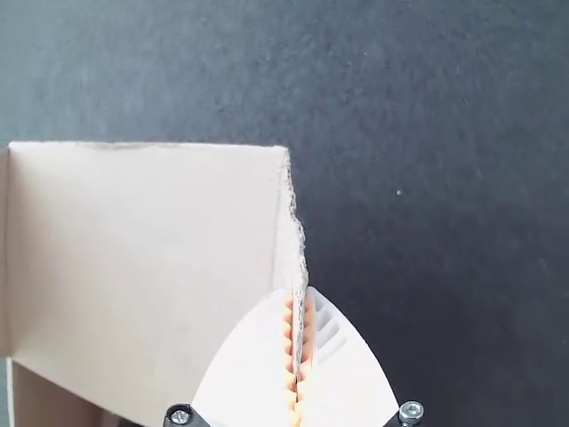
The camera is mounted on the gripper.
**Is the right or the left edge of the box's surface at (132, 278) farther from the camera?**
The left edge

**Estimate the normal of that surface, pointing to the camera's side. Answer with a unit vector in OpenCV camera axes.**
[-0.32, -0.04, -0.95]

